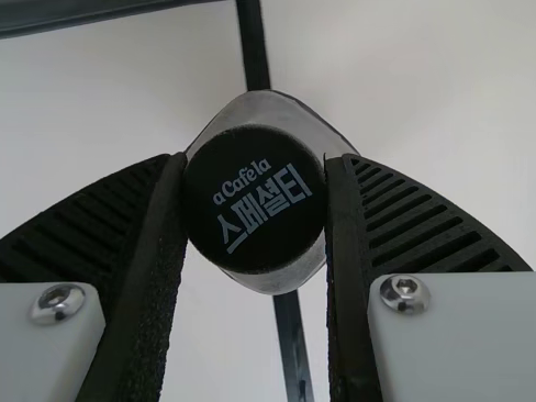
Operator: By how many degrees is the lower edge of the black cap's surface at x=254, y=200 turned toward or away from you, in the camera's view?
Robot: 9 deg away
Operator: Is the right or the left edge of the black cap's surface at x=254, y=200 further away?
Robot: left
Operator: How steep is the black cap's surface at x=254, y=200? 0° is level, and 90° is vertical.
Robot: 9 deg
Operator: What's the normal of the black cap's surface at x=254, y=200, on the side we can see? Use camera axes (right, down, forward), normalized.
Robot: (-0.13, 0.15, -0.98)
